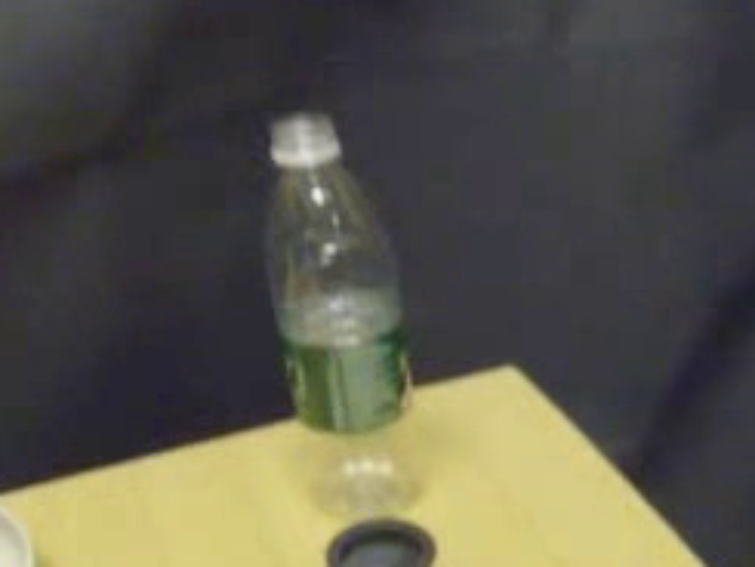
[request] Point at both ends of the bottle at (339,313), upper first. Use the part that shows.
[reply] (301,114) and (365,515)
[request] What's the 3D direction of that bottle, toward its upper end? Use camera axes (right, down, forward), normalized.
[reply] (-0.11, -0.97, -0.19)
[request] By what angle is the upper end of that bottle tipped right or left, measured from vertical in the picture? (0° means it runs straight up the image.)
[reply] 9 deg left
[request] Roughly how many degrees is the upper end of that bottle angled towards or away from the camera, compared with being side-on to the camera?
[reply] 14 deg towards the camera
